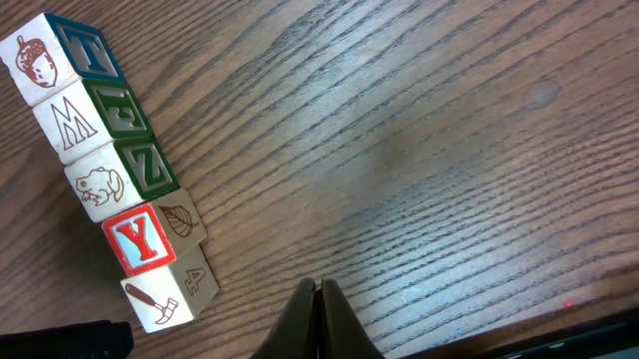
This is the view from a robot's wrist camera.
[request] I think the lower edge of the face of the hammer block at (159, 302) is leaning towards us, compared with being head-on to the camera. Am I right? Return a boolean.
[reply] false
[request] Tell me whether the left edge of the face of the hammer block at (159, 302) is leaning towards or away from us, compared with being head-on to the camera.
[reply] away
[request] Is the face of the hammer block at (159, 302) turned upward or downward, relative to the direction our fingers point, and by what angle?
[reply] up by 14°
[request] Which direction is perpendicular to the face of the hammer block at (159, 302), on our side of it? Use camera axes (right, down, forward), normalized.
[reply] [-0.13, 0.19, -0.97]
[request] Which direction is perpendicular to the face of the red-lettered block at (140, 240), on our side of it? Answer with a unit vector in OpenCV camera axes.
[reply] [-0.13, 0.19, -0.97]
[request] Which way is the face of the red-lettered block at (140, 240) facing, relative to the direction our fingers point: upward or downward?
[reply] up
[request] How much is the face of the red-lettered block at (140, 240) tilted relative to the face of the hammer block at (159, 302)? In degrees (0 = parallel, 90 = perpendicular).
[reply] 0°
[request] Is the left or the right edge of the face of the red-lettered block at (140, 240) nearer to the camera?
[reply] right
